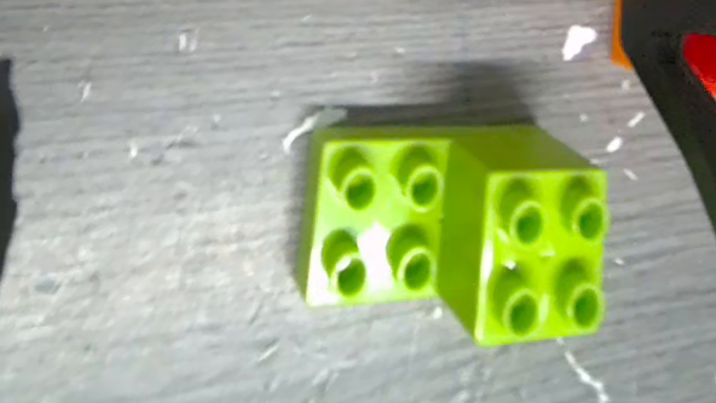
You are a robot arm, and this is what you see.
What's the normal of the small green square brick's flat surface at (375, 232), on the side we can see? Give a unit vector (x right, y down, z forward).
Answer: (0.34, 0.31, -0.89)
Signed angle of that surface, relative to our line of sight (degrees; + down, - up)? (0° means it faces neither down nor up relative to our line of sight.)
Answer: 21
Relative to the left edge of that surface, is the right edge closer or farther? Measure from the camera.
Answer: Farther.
